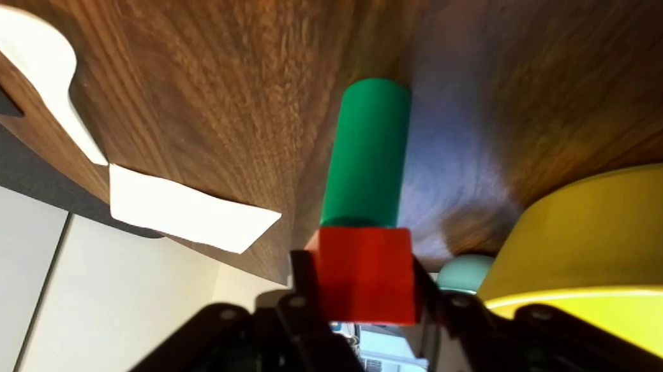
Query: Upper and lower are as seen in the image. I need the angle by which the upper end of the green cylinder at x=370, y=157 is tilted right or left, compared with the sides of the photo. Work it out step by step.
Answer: Ends: upper x=378, y=78; lower x=362, y=232
Result: 6 degrees right
